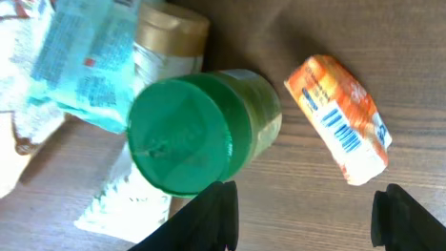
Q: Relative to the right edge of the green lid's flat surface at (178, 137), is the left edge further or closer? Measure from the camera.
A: Further.
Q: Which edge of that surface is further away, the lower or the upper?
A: The lower edge.
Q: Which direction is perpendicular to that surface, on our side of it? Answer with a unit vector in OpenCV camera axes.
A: x=-0.48, y=0.21, z=-0.85
